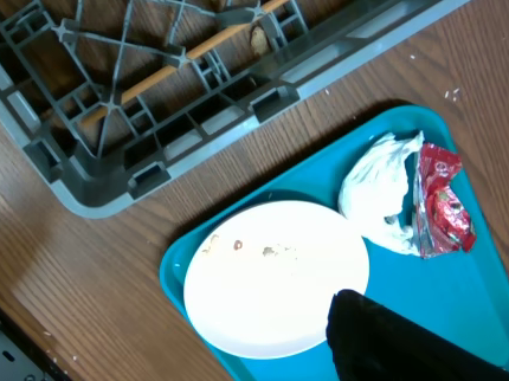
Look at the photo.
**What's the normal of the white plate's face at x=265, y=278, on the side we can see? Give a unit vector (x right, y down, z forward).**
x=0.29, y=0.36, z=-0.89

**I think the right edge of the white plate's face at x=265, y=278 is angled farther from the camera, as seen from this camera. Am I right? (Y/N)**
Y

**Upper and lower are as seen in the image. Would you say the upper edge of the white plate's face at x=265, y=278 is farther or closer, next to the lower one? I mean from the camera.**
Closer

